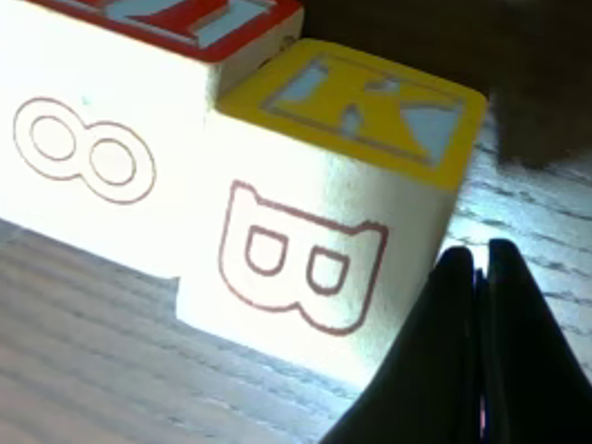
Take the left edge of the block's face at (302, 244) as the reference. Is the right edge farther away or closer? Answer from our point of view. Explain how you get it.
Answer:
Normal (right, down, forward): (-0.36, 0.40, -0.84)
Result: closer
